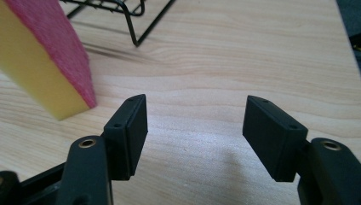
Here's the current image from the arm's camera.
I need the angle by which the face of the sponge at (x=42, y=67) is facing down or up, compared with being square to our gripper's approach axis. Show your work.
Normal (right, down, forward): [0.42, 0.74, -0.53]
Fingers: [-0.01, -0.31, 0.95]
Result: 36 deg down.
